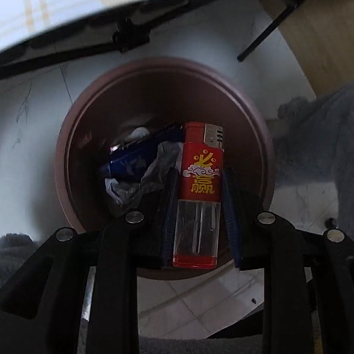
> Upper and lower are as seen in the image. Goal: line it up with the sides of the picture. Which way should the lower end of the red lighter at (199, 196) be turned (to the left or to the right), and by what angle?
Turn it right by 2°
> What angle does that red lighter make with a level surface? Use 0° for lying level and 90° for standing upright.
6°
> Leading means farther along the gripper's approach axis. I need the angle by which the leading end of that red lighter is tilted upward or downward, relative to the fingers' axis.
Up by 52°
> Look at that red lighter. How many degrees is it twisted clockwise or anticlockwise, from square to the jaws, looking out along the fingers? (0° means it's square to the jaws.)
Clockwise by 3°
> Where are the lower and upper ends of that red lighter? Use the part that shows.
(196, 268) and (202, 122)
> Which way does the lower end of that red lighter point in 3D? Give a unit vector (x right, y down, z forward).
x=-0.06, y=0.99, z=-0.12
